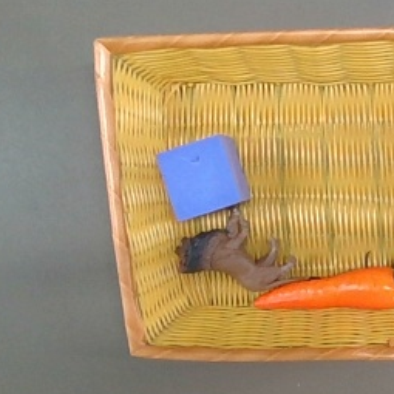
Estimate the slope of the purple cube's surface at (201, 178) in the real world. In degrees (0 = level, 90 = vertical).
4°

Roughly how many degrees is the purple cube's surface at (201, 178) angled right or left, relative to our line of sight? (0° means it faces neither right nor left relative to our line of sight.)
13° left

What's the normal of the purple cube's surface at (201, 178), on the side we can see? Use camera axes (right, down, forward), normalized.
[-0.23, 0.00, -0.97]

